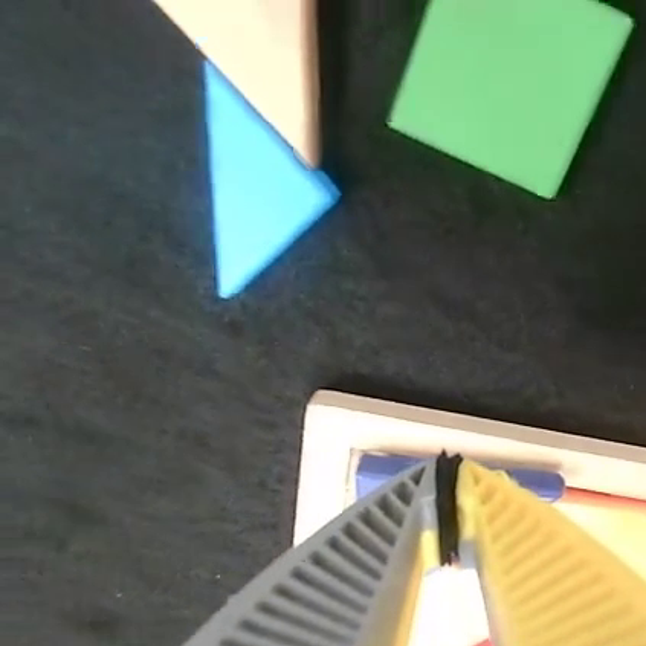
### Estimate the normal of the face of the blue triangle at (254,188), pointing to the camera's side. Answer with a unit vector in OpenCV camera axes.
x=-0.20, y=0.39, z=-0.90

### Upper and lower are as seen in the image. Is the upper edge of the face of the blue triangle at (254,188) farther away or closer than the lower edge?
closer

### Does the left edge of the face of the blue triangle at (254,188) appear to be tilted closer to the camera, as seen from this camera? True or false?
false

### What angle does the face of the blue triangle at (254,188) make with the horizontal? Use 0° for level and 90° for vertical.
1 degree

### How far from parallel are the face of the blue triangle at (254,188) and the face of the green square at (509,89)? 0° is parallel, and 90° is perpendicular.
1 degree

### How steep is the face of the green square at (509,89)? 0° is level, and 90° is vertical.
0 degrees

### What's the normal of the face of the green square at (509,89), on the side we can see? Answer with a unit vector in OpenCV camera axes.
x=-0.19, y=0.38, z=-0.91

